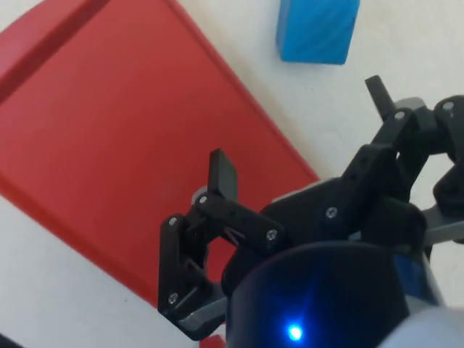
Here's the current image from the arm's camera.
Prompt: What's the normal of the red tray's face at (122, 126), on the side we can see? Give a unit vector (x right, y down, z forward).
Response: x=0.02, y=0.56, z=-0.83

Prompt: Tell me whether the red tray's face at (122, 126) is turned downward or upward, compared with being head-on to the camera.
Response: down

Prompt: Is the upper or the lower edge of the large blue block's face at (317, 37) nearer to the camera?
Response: upper

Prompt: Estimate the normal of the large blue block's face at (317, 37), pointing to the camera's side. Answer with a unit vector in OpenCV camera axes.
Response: x=-0.02, y=0.57, z=-0.82

